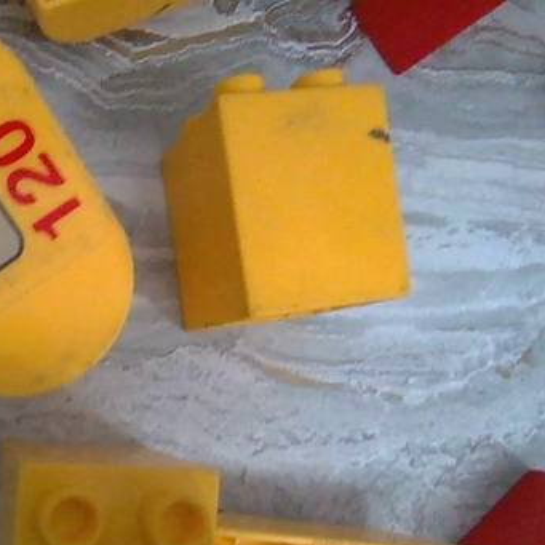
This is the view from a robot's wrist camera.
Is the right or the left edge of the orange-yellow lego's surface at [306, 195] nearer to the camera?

left

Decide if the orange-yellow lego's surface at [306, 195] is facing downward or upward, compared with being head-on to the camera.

up

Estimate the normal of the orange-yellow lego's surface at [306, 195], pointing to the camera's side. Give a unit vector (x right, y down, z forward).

[0.44, -0.15, -0.88]

